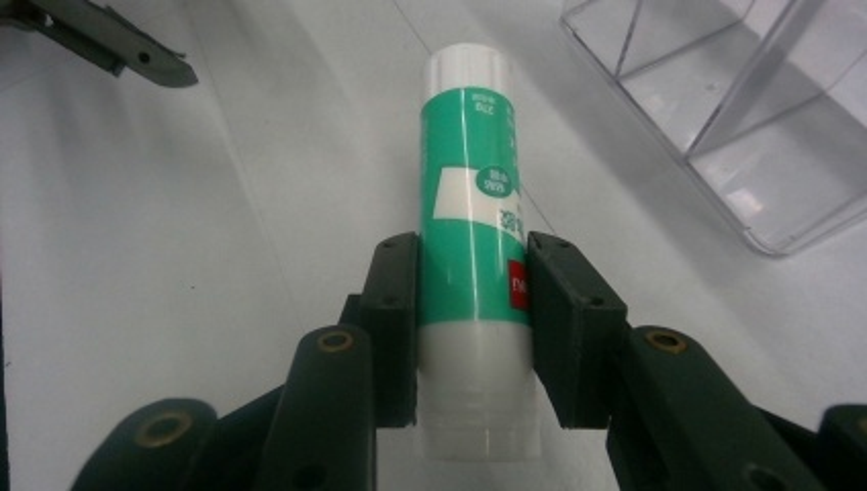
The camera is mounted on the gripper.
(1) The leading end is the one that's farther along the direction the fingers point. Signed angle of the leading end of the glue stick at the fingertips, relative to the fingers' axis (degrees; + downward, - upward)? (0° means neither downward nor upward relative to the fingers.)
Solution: -51
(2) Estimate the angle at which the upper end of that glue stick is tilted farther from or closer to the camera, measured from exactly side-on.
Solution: farther from the camera by 24 deg
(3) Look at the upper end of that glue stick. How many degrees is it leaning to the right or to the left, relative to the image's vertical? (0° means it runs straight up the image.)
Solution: to the left by 1 deg
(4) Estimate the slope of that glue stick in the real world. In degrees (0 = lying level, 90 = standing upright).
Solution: 1 deg
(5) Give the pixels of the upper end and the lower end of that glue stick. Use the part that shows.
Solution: (468, 45) and (477, 459)
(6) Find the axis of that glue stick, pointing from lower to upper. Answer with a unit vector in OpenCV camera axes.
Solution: [0.01, -0.94, 0.35]
